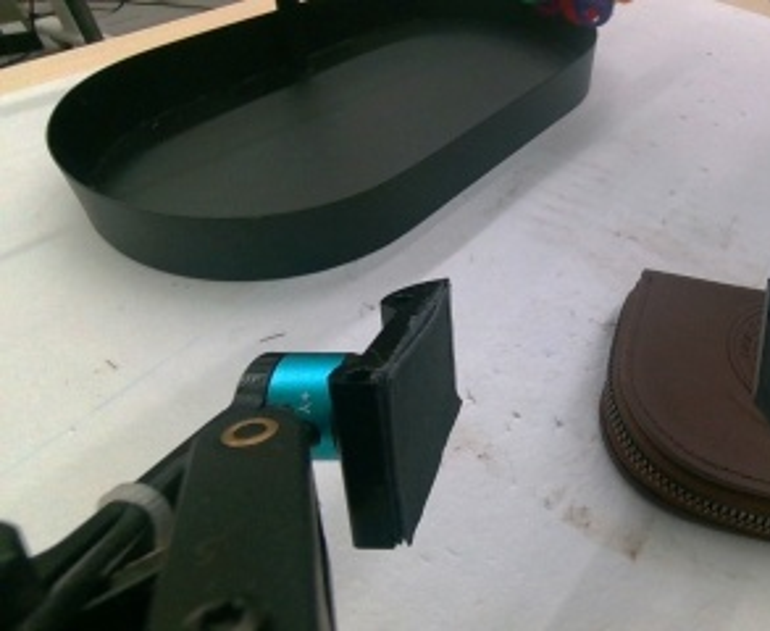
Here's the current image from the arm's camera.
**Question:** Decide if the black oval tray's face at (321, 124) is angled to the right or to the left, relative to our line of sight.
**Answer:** Left.

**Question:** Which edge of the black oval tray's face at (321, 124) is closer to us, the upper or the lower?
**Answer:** Lower.

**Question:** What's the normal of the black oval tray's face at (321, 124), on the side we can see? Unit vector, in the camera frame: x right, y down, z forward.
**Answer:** [-0.10, -0.67, -0.73]

